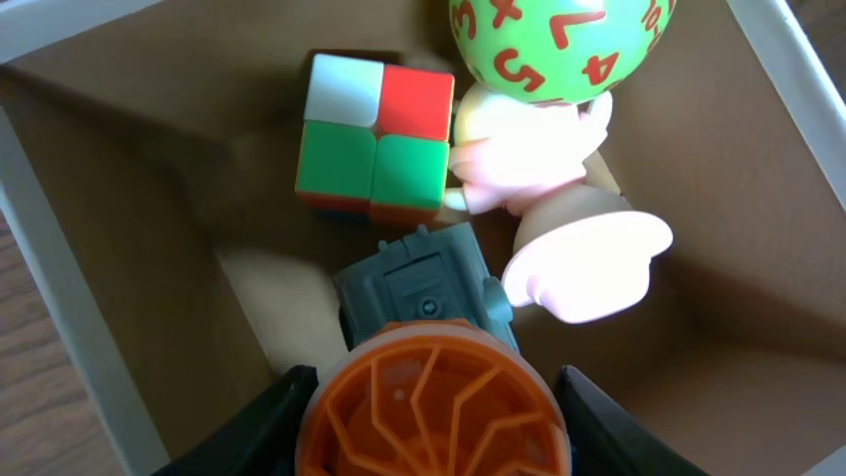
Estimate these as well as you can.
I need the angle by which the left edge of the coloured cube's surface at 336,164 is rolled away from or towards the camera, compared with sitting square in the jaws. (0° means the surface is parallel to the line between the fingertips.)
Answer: Towards by 7 degrees.
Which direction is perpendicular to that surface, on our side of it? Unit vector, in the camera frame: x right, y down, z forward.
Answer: [0.11, -0.07, -0.99]
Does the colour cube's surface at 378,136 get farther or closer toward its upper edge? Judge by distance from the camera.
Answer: Farther.
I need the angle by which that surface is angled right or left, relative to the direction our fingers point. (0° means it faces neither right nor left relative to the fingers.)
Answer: Right by 7 degrees.
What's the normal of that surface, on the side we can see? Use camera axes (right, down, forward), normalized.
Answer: [0.10, -0.09, -0.99]
